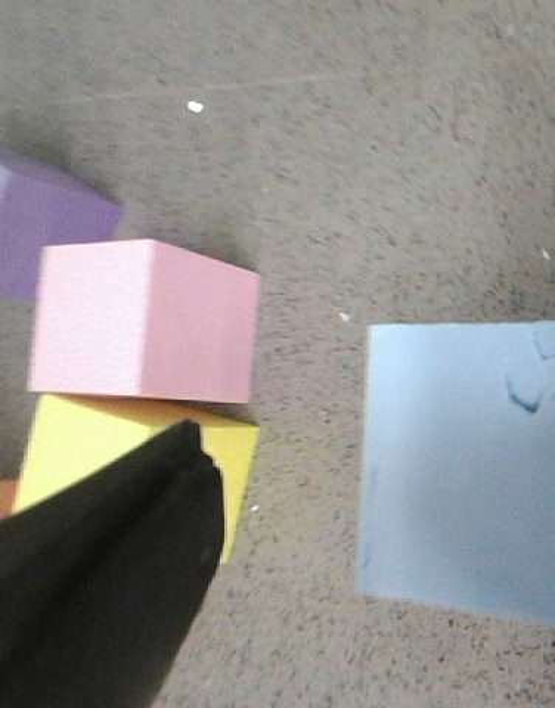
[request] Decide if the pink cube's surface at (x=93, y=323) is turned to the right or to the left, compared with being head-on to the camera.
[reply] left
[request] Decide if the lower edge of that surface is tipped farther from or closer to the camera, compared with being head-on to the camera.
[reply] closer
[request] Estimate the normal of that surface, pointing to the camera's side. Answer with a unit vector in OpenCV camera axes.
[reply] x=-0.61, y=-0.10, z=-0.78
